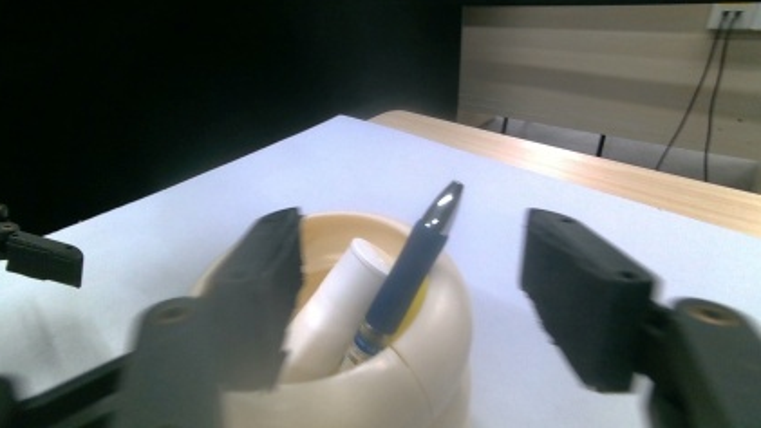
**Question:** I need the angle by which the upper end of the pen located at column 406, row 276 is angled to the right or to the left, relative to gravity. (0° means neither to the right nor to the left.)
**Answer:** right by 34°

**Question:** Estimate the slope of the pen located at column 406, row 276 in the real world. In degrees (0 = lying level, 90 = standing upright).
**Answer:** 53°

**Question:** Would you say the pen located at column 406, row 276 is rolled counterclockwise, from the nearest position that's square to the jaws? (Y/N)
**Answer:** N

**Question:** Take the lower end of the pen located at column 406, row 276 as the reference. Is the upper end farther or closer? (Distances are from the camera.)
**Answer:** closer

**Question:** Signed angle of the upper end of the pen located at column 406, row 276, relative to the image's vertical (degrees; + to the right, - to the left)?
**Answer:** 29

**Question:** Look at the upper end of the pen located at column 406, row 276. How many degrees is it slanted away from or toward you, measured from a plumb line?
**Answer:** away by 16°

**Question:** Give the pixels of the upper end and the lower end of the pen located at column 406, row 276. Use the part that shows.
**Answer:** column 459, row 182 and column 350, row 374

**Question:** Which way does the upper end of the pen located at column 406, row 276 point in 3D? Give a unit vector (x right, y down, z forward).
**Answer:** [0.44, -0.86, -0.27]

